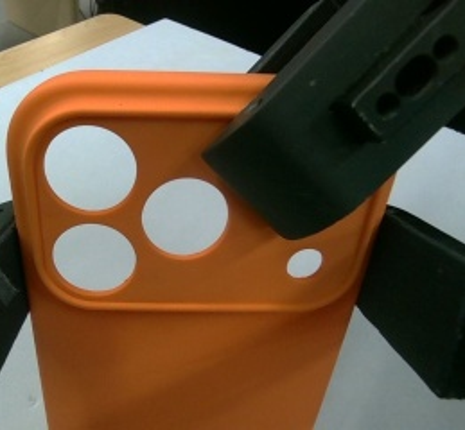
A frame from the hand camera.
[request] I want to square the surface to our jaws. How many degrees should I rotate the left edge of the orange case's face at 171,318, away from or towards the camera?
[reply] 0 deg
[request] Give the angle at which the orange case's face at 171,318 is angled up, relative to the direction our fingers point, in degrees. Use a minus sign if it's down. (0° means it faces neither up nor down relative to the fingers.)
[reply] -7
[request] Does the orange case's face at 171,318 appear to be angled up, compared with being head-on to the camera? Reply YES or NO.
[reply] NO
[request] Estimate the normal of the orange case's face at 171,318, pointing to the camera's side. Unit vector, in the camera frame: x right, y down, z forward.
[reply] x=0.19, y=0.41, z=-0.89
